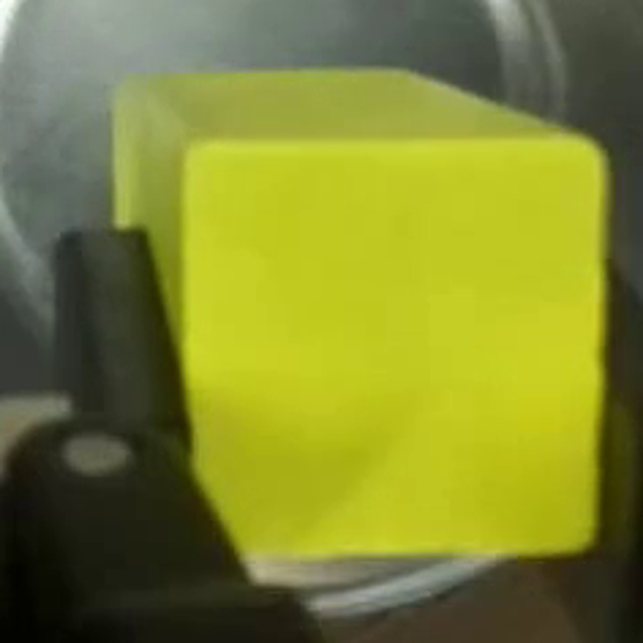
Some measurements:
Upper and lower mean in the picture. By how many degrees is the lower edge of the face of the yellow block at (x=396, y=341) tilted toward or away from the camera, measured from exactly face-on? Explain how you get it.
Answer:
Normal (right, down, forward): (0.20, 0.06, -0.98)
Result: 4 degrees away.
